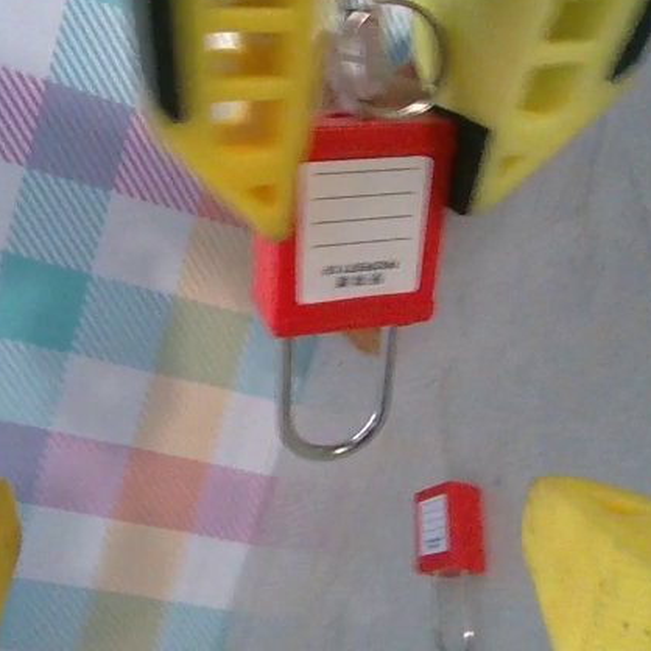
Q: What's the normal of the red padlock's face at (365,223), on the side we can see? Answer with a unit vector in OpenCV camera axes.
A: [0.28, 0.51, -0.81]
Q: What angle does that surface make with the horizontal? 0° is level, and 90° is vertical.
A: 84 deg
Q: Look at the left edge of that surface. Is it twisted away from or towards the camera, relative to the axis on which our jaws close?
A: towards
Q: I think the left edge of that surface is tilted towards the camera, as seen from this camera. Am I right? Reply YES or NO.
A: YES
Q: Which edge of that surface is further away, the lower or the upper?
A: lower
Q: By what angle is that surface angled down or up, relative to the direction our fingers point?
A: 1 deg down
